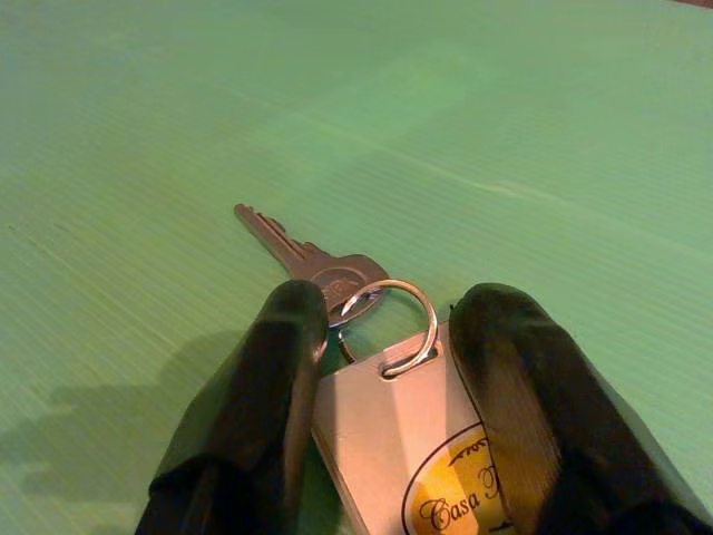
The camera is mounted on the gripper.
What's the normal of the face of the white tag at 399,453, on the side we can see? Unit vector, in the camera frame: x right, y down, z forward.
x=-0.01, y=-0.55, z=-0.84
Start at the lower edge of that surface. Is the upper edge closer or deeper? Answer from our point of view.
Deeper.
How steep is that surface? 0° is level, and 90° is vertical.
5°.
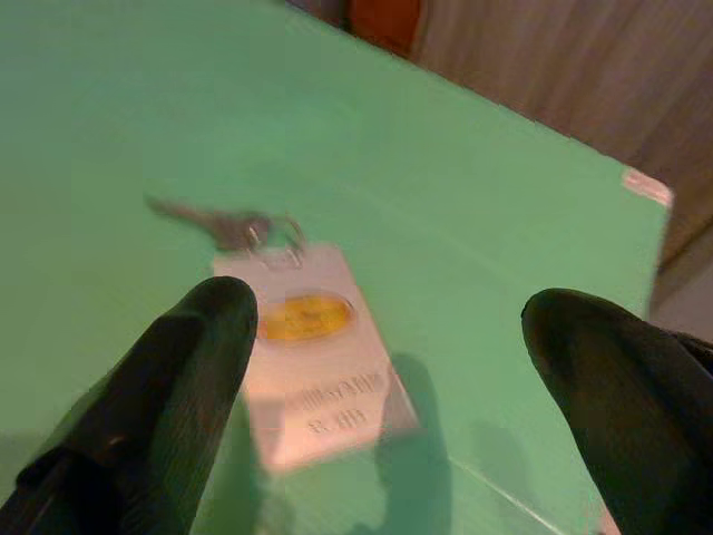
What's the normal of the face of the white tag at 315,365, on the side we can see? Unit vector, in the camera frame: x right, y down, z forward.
x=0.15, y=-0.64, z=-0.76
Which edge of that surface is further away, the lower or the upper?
Upper.
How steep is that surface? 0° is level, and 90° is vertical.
1°.
